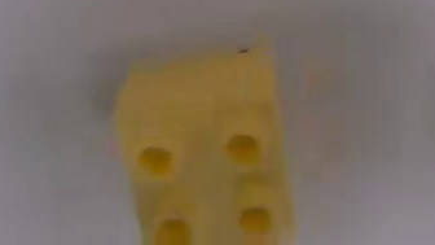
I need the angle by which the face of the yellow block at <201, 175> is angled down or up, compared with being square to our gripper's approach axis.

16 degrees up

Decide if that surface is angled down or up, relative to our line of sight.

down

